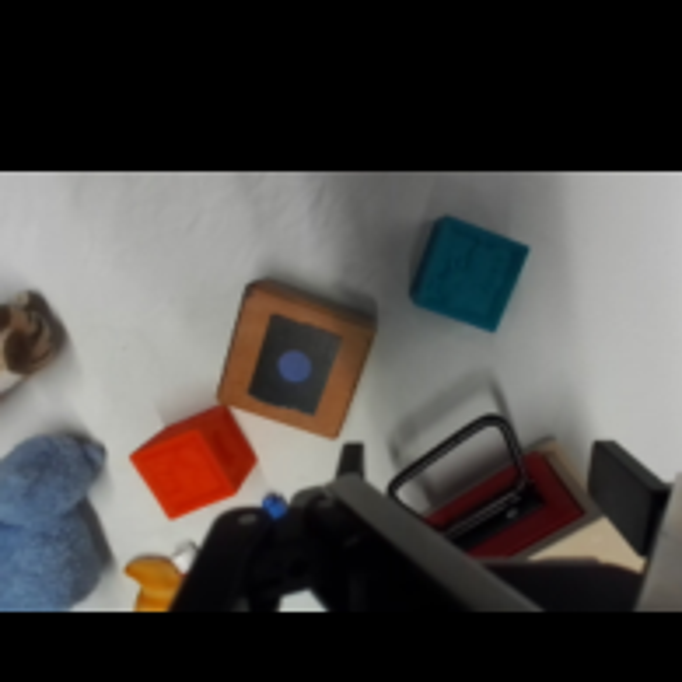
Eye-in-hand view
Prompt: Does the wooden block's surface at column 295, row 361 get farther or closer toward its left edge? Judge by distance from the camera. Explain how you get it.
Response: Normal (right, down, forward): [-0.12, 0.12, -0.99]
Result: Farther.

